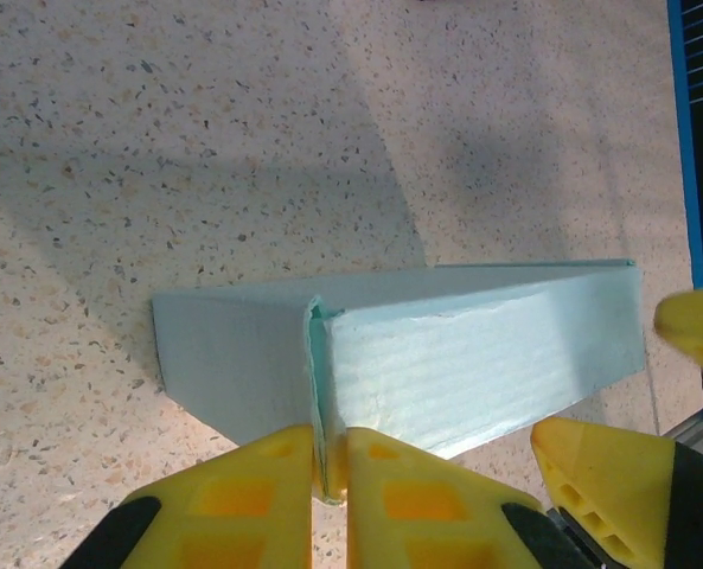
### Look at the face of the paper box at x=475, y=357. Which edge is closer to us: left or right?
The left edge

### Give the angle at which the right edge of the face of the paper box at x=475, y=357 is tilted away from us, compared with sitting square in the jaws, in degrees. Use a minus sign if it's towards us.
35

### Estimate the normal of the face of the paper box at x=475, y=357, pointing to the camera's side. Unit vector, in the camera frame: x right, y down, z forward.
[0.61, 0.03, -0.79]

